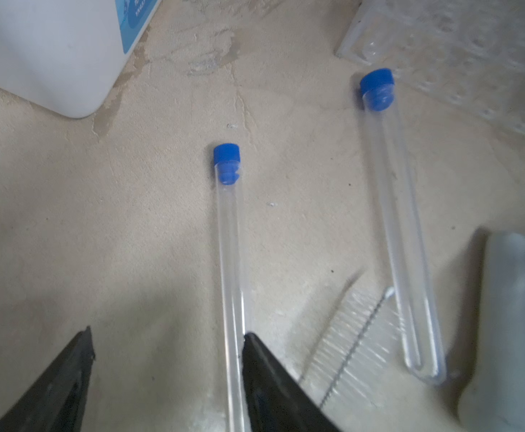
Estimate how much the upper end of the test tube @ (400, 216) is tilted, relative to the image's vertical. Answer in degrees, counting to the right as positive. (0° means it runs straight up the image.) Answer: -10
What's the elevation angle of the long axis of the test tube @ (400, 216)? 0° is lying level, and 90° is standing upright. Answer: 0°.
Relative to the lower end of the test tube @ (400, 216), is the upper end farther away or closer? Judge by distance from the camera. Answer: Farther away.
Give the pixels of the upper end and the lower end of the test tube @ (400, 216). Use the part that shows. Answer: (375, 70) and (428, 383)
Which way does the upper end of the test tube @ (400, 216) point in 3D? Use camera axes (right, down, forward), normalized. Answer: (-0.03, -0.98, 0.21)
